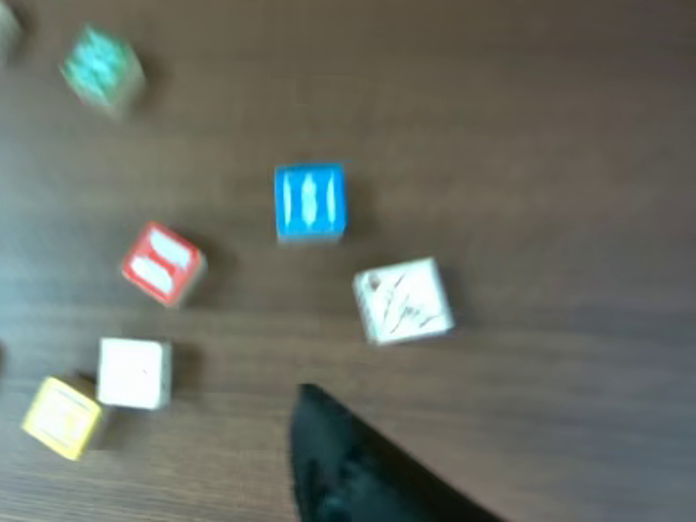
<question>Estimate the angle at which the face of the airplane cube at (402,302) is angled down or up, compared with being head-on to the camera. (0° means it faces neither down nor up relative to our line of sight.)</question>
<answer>up by 1°</answer>
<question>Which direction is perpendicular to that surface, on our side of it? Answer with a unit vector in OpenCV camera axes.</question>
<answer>[0.06, -0.08, -0.99]</answer>
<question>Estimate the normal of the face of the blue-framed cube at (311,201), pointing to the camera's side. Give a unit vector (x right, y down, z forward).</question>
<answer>[0.11, -0.08, -0.99]</answer>
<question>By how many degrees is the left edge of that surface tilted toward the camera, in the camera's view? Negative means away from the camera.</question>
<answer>3</answer>
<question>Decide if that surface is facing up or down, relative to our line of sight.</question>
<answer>up</answer>
